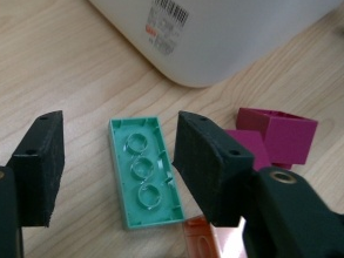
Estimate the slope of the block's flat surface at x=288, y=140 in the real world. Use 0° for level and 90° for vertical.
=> 41 deg
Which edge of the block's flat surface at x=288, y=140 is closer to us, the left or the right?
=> left
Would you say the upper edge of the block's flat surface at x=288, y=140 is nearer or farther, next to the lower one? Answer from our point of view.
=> nearer
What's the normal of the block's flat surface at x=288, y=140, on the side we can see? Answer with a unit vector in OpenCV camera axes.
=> [0.29, 0.25, -0.92]
